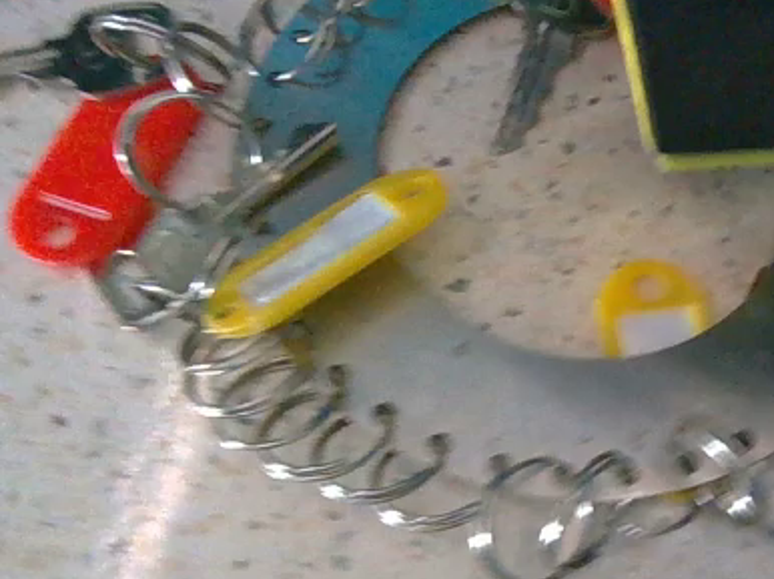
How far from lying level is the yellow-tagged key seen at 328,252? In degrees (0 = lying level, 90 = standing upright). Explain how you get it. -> Ends: left 209,333; right 440,176
Axis, right to left (right, down, forward): (-0.80, 0.59, -0.06)
Up: (-0.17, -0.38, -0.91)
Result: 2°.
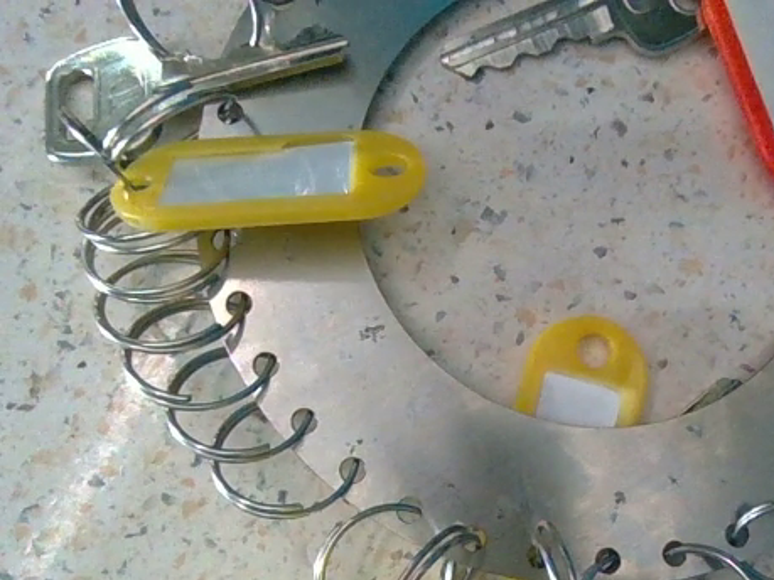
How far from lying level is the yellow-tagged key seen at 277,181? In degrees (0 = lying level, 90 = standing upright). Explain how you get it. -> Ends: right 424,169; left 109,194
Axis, left to right (right, down, forward): (0.99, -0.11, -0.09)
Up: (-0.15, -0.25, -0.96)
Result: 2°.
